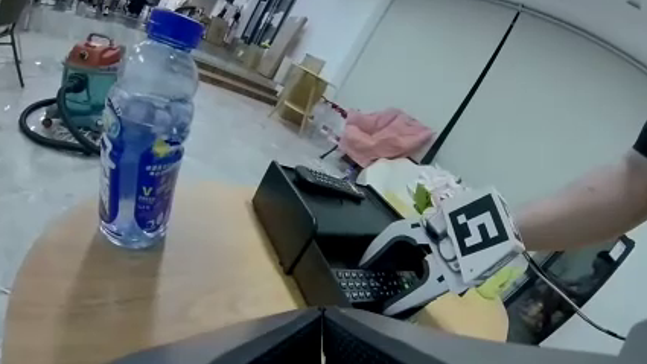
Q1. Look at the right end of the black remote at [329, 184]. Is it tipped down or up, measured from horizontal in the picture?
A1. Down

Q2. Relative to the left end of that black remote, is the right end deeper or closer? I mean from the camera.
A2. Deeper

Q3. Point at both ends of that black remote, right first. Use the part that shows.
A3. [365, 195] and [294, 174]

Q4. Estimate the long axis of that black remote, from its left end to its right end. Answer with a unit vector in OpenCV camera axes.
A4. x=0.71, y=0.21, z=0.68

